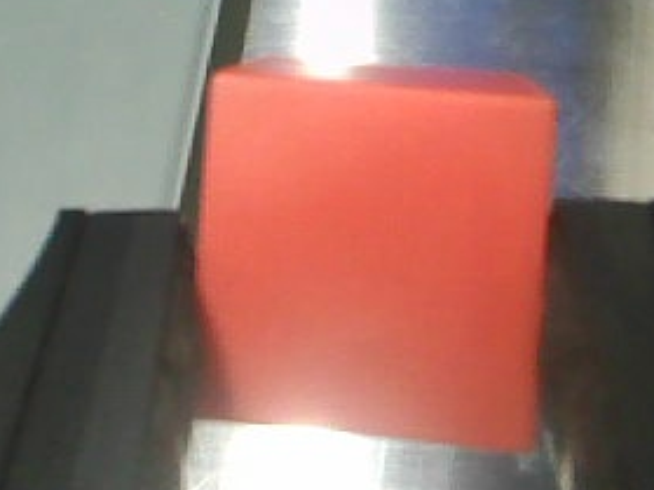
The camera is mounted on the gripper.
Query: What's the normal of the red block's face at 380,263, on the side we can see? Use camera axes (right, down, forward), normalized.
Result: (-0.08, 0.24, -0.97)
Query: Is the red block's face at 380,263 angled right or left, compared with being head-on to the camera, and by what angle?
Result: 2° left
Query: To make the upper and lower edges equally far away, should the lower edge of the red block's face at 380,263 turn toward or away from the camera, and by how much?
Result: turn it 15° toward the camera
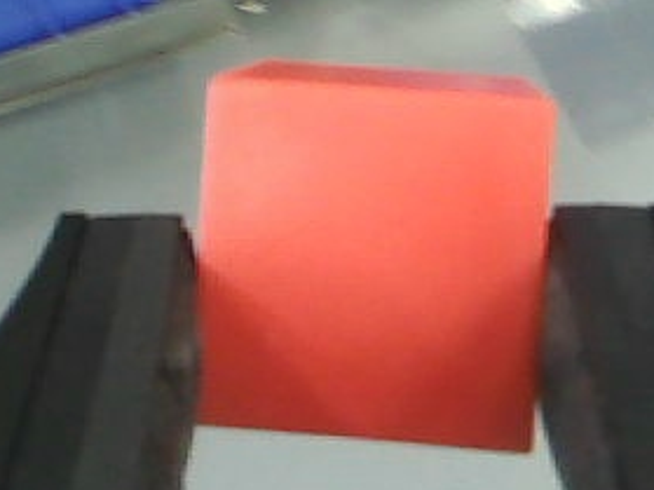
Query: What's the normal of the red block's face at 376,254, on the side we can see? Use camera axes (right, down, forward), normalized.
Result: (-0.06, 0.35, -0.94)
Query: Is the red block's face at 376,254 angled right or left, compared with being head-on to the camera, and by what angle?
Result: 1° left
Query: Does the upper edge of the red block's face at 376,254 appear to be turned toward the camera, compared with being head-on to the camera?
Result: yes
